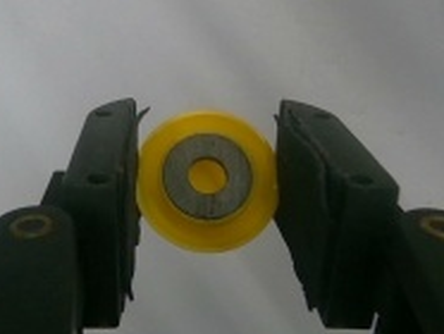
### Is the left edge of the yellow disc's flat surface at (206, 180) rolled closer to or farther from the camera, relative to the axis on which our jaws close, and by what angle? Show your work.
Normal (right, down, forward): x=0.10, y=-0.02, z=-0.99
Line between the fingertips: x=0.99, y=0.00, z=0.11
Result: Farther from the camera by 1 degree

